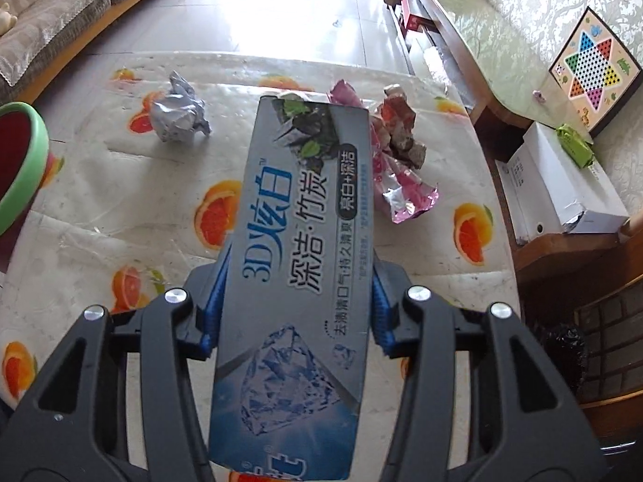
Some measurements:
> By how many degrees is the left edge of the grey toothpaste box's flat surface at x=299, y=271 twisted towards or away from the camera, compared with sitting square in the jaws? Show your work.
Normal (right, down, forward): (0.12, -0.24, -0.96)
Line between the fingertips: (1.00, -0.01, 0.08)
Result: Towards by 2°
